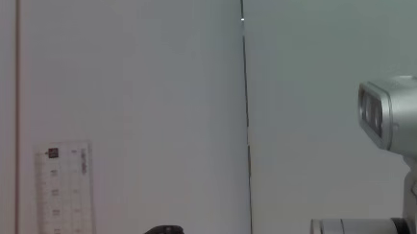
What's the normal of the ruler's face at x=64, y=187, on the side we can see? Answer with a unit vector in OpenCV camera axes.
x=0.83, y=-0.02, z=-0.55
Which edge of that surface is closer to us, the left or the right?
left
